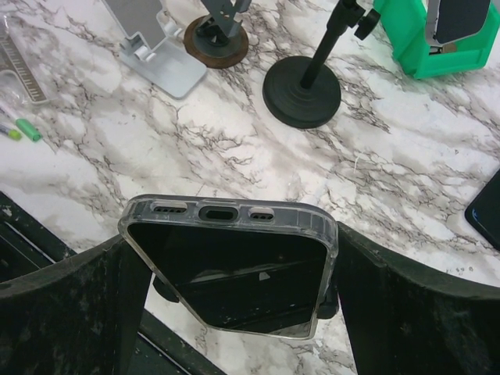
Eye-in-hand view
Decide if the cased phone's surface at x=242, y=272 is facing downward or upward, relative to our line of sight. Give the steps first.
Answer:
Normal (right, down, forward): x=-0.13, y=0.75, z=-0.65
Result: down
